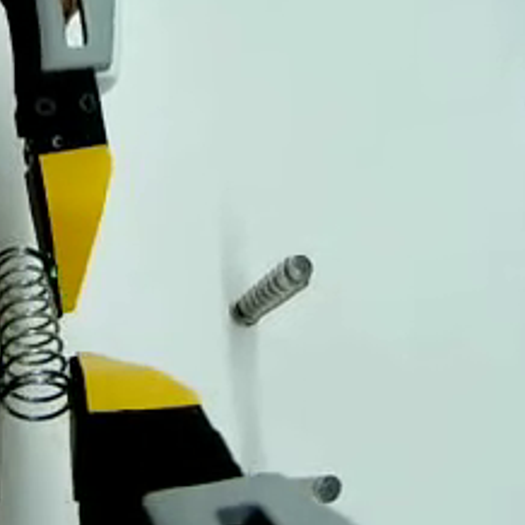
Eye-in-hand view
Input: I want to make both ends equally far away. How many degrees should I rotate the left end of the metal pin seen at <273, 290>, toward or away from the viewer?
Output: Turn it 55 degrees toward the viewer.
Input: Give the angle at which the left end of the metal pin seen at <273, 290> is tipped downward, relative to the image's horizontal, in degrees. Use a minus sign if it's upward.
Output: 38
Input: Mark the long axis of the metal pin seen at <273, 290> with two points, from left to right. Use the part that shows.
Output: <234, 319> and <310, 260>
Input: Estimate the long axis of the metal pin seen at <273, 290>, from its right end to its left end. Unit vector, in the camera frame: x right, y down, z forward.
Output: (-0.44, 0.40, 0.81)
